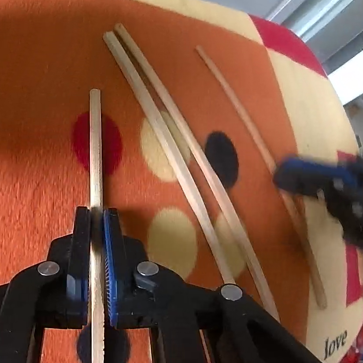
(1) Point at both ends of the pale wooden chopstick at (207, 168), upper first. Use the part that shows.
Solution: (115, 24) and (275, 321)
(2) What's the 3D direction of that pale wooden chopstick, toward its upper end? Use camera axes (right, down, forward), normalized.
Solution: x=-0.49, y=-0.87, z=-0.08
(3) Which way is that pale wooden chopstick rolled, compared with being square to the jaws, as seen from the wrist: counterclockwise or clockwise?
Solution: Counterclockwise.
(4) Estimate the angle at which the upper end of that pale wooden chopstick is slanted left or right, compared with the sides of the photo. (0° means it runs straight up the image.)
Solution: 28 degrees left.
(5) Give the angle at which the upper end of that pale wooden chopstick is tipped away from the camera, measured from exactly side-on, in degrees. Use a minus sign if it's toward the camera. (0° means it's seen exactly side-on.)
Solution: -8
